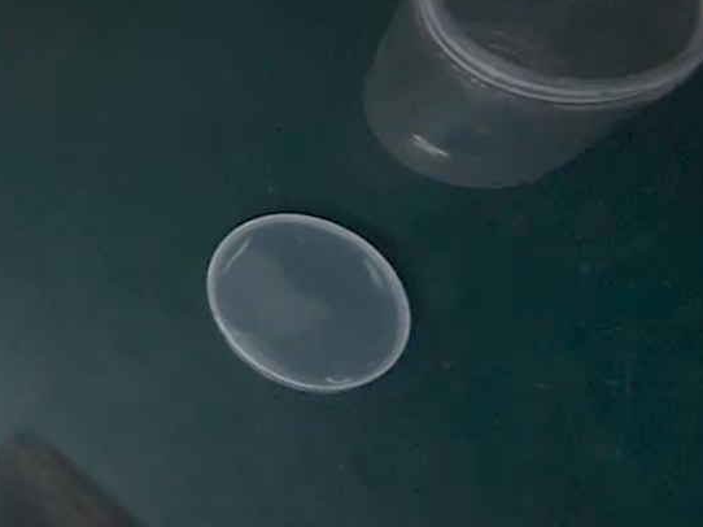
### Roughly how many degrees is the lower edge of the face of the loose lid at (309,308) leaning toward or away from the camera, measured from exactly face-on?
Toward by 5°.

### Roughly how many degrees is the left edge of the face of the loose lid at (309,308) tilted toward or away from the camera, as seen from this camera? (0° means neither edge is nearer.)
Toward by 4°.

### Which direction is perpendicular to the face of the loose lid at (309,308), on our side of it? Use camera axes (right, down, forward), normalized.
[0.10, -0.13, -0.99]

